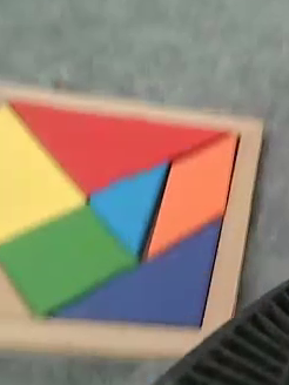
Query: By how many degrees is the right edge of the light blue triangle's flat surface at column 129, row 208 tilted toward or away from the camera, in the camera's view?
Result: Toward by 8°
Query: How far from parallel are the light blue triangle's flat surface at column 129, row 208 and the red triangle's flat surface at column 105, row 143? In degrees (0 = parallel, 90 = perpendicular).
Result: 1°
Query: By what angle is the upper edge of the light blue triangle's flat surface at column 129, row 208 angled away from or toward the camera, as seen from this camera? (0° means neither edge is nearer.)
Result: Away by 36°
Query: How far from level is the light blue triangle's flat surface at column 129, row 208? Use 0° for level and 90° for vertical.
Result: 1°
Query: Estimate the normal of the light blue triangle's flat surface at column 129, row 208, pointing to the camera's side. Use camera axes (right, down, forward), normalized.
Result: (-0.09, -0.60, -0.79)
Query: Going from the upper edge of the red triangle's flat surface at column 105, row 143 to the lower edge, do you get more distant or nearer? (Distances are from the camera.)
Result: Nearer
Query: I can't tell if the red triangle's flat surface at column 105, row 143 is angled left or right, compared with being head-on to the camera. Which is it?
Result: Left
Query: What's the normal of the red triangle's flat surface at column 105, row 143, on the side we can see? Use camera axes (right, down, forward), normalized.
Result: (-0.10, -0.61, -0.79)
